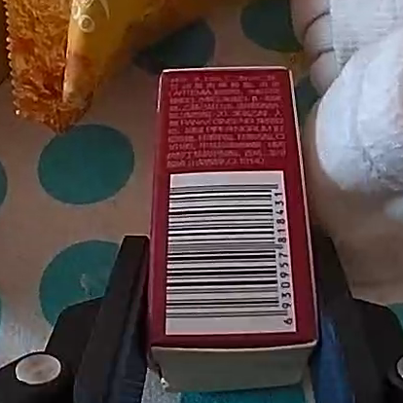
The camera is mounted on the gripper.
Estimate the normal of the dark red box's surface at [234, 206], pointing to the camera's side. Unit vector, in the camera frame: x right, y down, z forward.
[-0.06, -0.48, -0.87]
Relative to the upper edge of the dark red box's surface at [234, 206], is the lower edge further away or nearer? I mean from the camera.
nearer
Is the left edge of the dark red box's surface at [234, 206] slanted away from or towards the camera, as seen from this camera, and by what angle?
1 deg away
